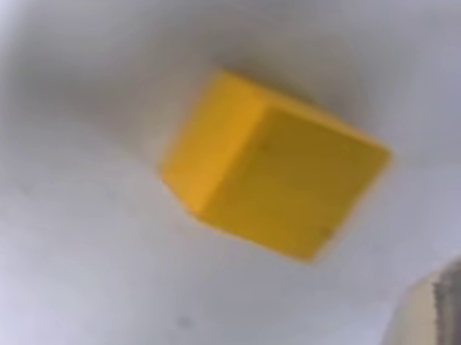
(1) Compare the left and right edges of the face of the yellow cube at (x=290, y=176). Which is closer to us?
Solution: The left edge
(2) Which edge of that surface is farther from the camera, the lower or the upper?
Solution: The lower edge
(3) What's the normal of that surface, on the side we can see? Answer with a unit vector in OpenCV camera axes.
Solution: (0.32, 0.40, -0.86)
